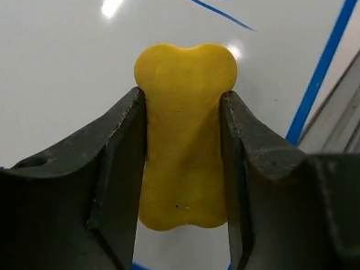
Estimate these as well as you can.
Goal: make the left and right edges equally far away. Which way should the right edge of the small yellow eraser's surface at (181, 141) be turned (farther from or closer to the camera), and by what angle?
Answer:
turn it 1° farther from the camera
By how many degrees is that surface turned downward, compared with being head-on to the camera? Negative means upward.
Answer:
13
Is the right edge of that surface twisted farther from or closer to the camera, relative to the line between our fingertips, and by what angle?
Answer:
2° farther
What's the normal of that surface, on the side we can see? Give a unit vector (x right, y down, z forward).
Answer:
(-0.02, 0.20, -0.98)
